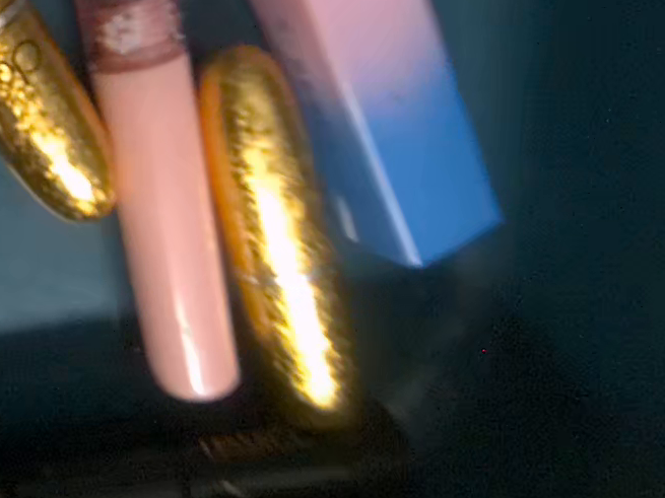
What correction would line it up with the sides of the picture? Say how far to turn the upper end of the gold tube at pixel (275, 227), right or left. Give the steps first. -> Ends: upper (236, 46); lower (317, 429)
Result: turn it right by 12 deg
